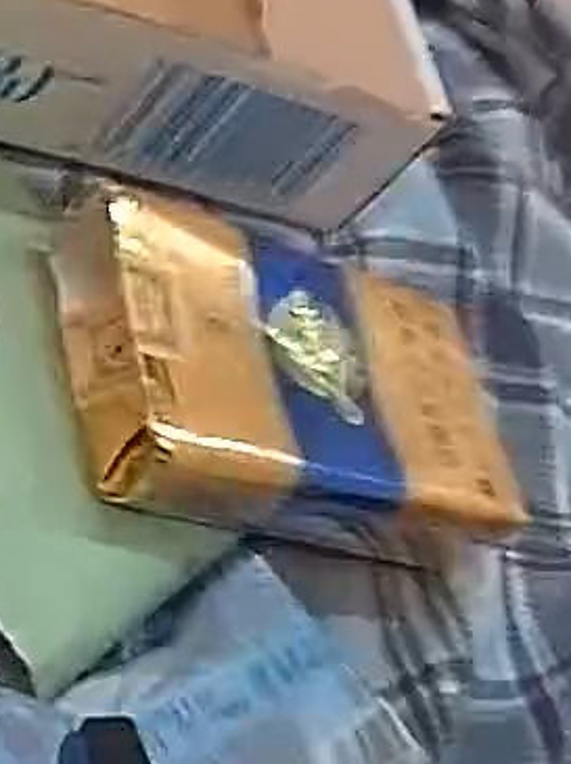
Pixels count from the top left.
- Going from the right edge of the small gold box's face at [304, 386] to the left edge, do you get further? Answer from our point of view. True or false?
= False
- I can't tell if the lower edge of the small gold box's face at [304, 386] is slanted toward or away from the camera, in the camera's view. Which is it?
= Toward
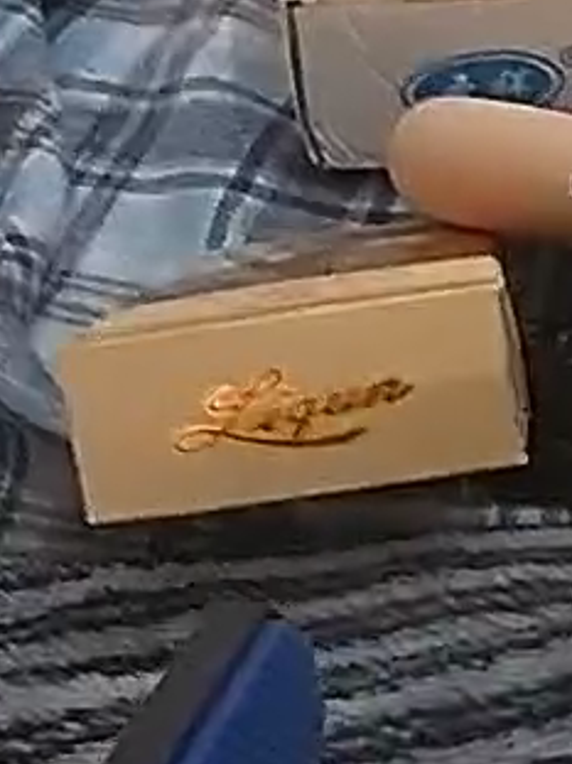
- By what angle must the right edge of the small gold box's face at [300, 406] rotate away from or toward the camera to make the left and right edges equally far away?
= Turn it 9° away from the camera
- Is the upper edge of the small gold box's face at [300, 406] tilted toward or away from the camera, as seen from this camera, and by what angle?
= 4° toward
